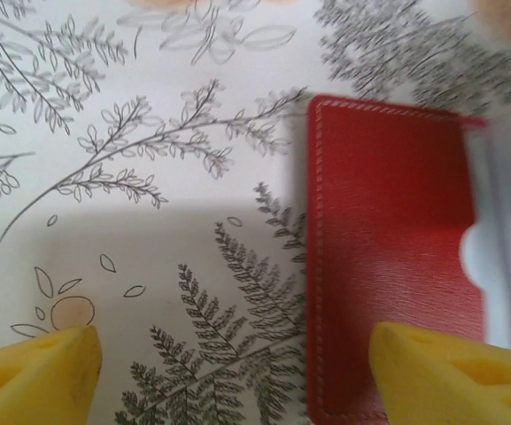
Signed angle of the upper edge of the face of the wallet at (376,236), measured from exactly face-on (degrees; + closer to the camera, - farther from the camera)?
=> -5
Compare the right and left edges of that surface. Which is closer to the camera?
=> Left.
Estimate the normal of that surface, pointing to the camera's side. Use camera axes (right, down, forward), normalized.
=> [0.22, -0.14, -0.97]
